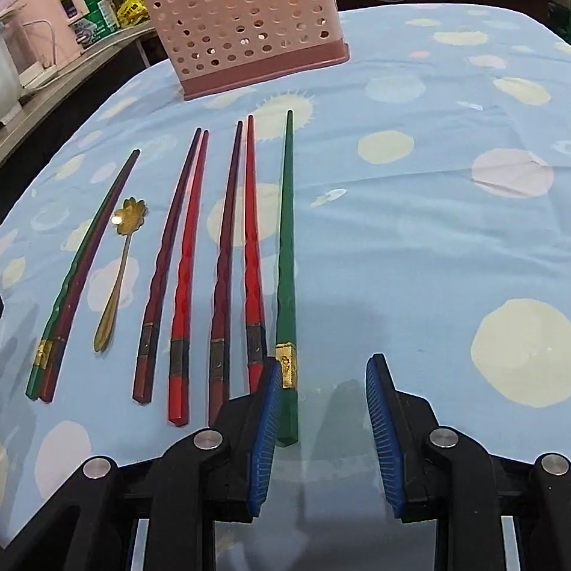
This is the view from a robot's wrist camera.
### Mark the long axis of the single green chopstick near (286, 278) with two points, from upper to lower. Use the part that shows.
(289, 111) and (289, 446)

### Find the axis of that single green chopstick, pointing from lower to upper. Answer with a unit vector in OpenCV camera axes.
x=0.00, y=-0.79, z=0.61

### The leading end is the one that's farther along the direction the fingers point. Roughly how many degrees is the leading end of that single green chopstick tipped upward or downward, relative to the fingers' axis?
36° up

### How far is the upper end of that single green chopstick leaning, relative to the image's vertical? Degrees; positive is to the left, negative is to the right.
0

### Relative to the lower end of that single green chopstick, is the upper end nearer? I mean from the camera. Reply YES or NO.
NO

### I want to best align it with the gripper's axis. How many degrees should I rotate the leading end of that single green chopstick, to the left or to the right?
turn it 4° right

